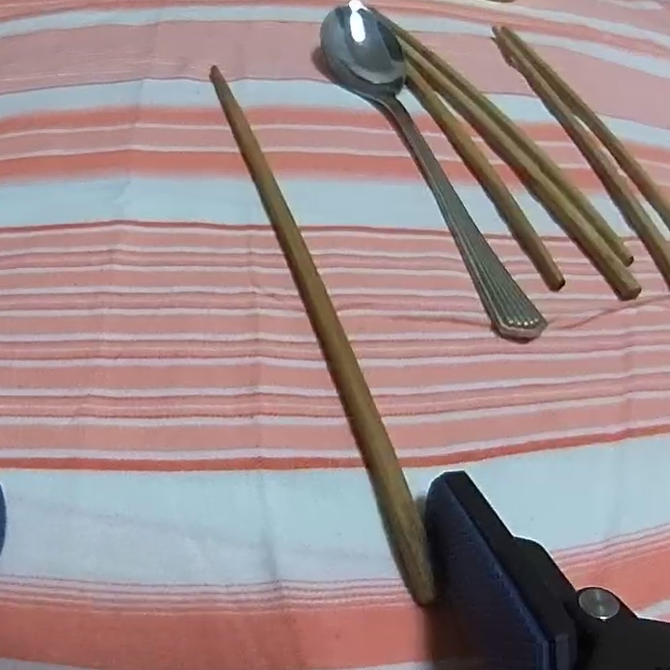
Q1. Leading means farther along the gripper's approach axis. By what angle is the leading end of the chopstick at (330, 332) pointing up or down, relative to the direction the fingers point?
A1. Up by 32 deg.

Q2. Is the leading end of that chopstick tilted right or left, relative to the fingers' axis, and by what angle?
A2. Left by 12 deg.

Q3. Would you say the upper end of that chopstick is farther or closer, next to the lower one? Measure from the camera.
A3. Farther.

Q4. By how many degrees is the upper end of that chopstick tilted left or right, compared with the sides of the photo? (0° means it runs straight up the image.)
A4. Left by 22 deg.

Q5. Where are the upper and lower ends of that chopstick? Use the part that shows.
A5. (210, 67) and (432, 602)

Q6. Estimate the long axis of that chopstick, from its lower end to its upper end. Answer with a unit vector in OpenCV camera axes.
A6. (-0.31, -0.73, 0.60)

